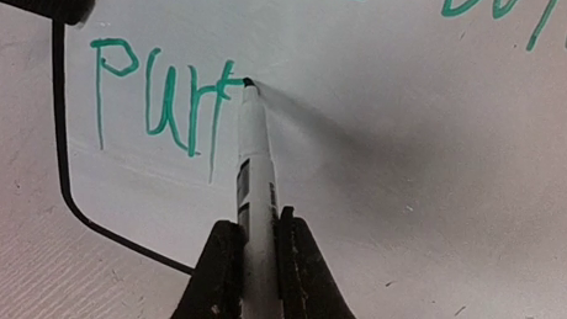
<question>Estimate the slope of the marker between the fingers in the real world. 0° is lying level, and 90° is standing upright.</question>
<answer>26 degrees</answer>
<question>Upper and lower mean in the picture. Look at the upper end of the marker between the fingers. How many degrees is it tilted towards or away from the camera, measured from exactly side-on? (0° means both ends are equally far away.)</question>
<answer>away by 42 degrees</answer>
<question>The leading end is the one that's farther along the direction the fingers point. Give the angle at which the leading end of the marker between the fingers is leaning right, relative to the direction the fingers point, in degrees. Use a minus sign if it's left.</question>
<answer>-3</answer>
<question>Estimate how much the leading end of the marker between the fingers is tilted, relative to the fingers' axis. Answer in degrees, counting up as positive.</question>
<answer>2</answer>
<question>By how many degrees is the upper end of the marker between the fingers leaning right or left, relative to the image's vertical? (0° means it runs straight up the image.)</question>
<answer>left by 4 degrees</answer>
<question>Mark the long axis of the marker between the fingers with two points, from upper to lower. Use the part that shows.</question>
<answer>(x=249, y=78) and (x=265, y=318)</answer>
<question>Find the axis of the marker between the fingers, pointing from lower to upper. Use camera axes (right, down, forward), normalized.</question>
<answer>[-0.10, -0.72, 0.68]</answer>
